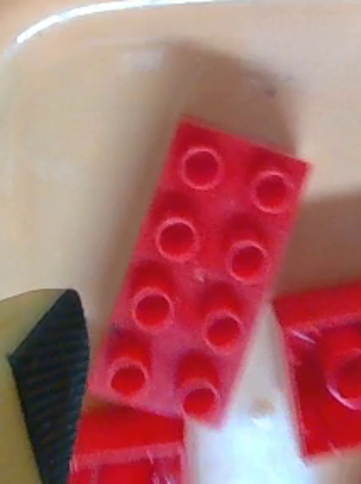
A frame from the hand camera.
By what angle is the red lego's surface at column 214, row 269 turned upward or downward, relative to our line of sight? downward by 16°
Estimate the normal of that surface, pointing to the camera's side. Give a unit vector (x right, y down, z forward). (-0.03, 0.24, -0.97)
